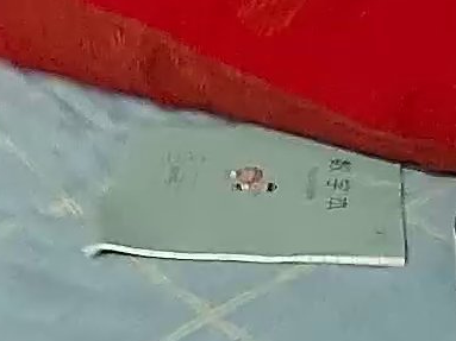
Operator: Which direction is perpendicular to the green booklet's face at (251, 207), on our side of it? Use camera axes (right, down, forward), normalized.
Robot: x=-0.06, y=-0.86, z=-0.50
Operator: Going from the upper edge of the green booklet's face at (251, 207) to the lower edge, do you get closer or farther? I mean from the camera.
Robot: closer
